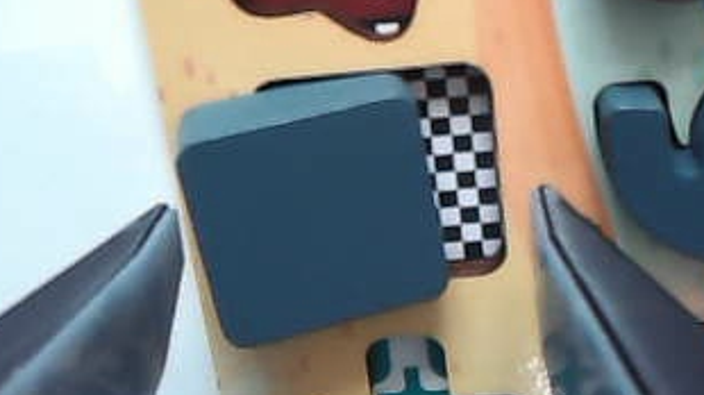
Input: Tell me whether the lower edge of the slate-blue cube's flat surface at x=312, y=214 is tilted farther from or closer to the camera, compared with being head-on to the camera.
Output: farther
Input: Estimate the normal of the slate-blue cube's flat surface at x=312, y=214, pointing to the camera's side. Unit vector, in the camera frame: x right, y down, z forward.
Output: [0.06, 0.43, -0.90]
